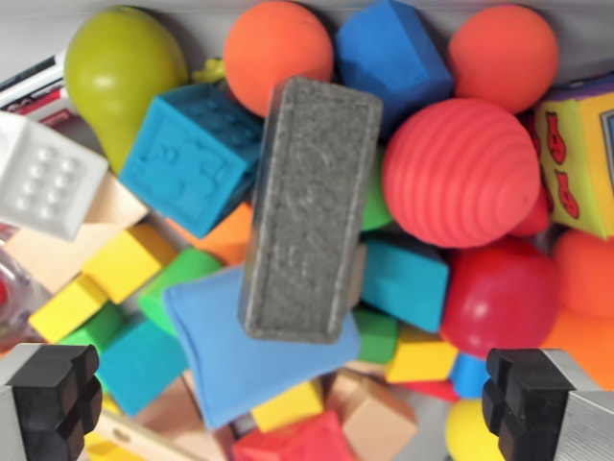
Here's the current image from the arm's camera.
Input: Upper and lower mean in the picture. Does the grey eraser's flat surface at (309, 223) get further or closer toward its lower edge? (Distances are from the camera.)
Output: Further
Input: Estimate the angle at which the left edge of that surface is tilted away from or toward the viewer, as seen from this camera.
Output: Toward the viewer by 15 deg
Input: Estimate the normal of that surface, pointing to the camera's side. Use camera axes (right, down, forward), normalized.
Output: [0.25, 0.16, -0.95]
